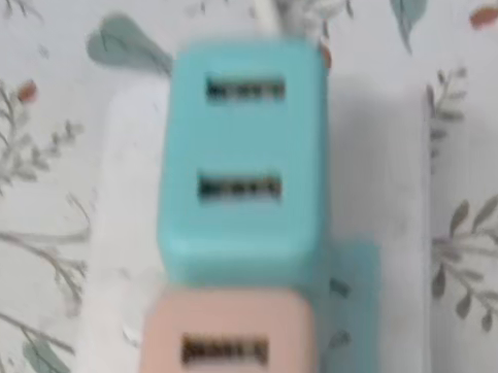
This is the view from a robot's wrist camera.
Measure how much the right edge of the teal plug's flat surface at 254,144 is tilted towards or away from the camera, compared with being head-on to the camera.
Towards the camera by 8 degrees
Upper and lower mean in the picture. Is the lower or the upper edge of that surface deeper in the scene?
The upper edge
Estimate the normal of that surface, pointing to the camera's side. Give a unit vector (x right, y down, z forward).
[-0.11, -0.64, -0.76]
